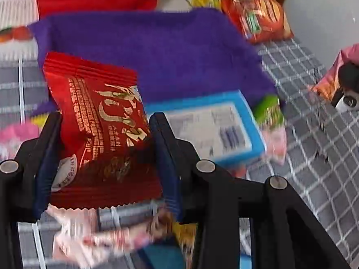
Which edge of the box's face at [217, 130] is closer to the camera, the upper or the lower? lower
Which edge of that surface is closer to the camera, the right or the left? left
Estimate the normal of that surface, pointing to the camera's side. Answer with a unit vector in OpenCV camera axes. x=0.32, y=-0.43, z=-0.84
